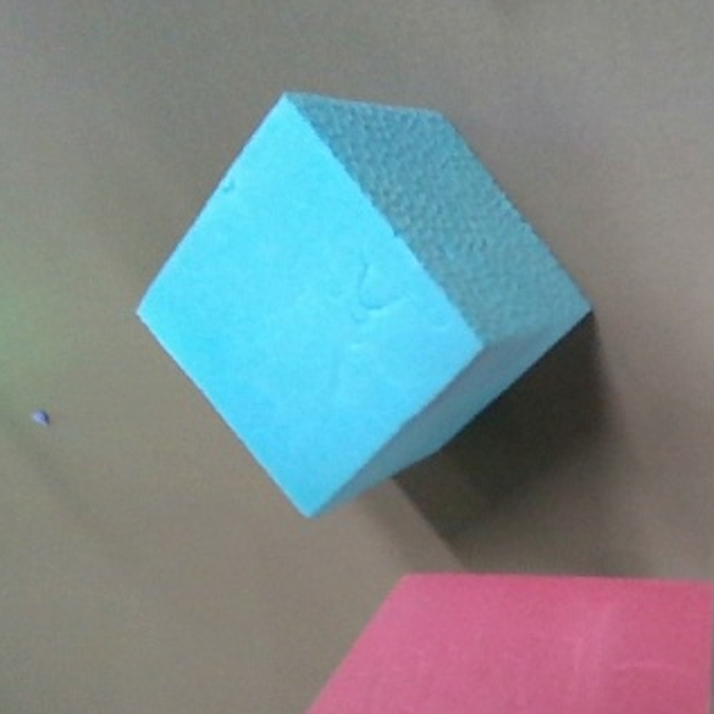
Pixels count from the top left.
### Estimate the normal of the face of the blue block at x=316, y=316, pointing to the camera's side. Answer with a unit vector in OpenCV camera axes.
[-0.50, 0.23, -0.84]

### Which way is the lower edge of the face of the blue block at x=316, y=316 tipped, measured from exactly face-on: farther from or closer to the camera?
Farther.

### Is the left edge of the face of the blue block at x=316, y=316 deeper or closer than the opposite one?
Deeper.

